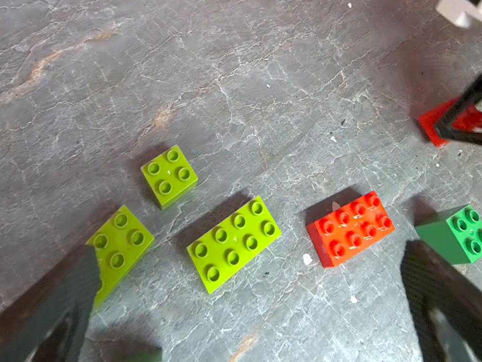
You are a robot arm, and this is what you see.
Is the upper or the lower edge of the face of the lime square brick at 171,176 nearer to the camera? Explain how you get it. Normal (right, down, forward): x=0.20, y=-0.25, z=-0.95
Result: The lower edge.
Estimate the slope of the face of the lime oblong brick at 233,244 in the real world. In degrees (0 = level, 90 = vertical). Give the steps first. Normal (right, down, forward): x=0.19, y=-0.26, z=-0.95
Up: x=0.20, y=-0.24, z=-0.95
Result: 1 deg.
